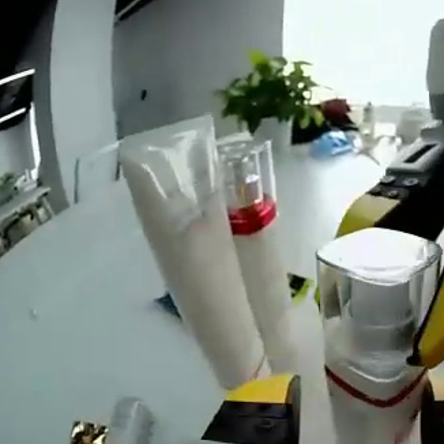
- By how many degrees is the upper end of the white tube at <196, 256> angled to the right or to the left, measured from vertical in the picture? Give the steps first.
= Ends: upper <167, 124>; lower <246, 382>
Result: 17° to the left
